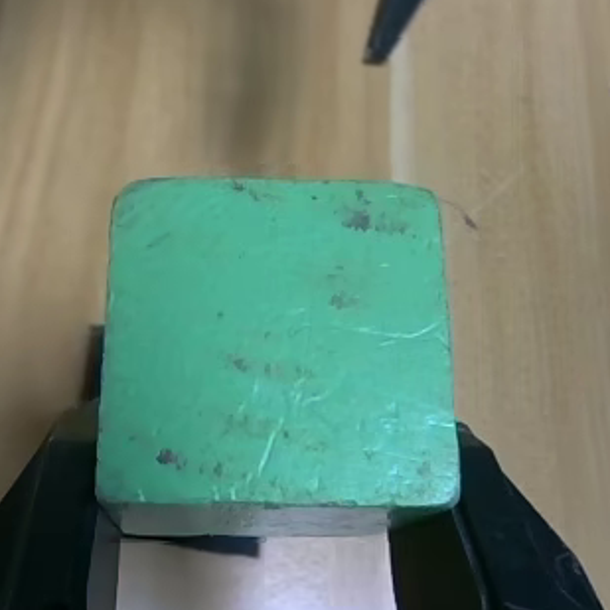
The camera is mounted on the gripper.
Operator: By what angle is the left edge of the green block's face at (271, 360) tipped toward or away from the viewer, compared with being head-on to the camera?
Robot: 7° toward the viewer
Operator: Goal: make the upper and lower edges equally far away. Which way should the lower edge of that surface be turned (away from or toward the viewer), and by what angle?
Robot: Turn it 18° away from the viewer
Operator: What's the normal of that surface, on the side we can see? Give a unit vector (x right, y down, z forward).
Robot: [0.15, -0.37, -0.92]
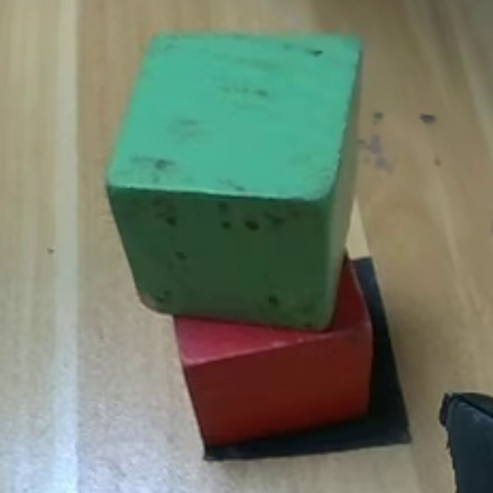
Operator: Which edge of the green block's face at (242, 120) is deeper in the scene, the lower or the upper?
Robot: The upper edge
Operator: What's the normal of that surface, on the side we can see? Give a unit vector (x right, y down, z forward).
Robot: [-0.04, -0.63, -0.78]
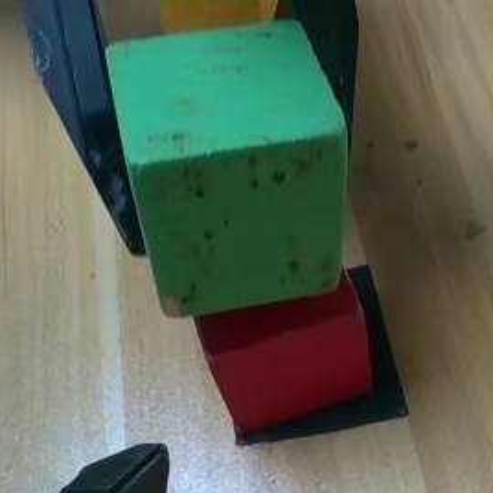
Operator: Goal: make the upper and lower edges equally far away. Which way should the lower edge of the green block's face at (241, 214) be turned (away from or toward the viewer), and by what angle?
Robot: Turn it 39° toward the viewer
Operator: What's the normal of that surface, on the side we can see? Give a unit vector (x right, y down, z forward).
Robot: [0.14, 0.65, -0.74]
